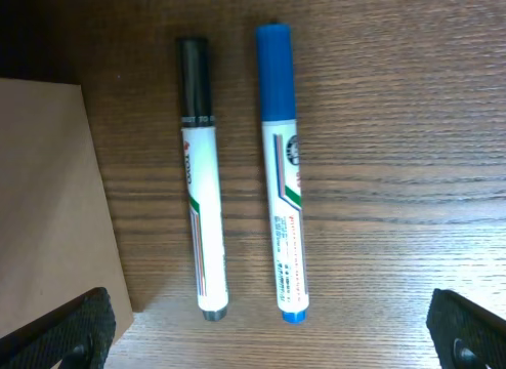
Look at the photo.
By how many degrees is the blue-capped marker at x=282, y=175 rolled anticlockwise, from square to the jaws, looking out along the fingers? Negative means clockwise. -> 5
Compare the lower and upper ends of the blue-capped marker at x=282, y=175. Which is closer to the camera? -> the upper end
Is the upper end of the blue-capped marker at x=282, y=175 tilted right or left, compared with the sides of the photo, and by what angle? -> 4 degrees left
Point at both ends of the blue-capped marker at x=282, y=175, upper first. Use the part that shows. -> x=272, y=24 and x=292, y=323
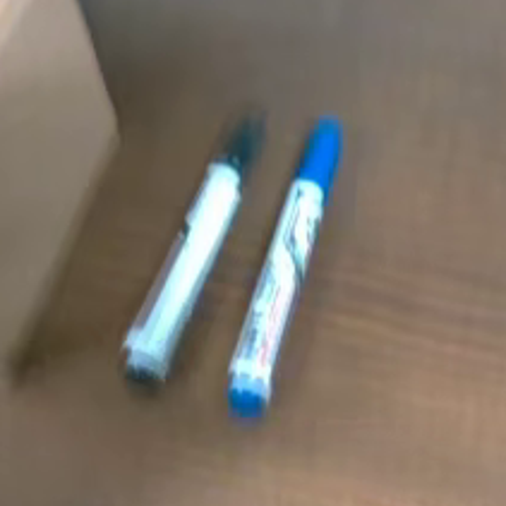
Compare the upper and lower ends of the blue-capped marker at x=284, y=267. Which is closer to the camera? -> the lower end
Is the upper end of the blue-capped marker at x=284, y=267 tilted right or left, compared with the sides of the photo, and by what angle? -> 18 degrees right
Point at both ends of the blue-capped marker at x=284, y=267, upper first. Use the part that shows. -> x=333, y=118 and x=235, y=416
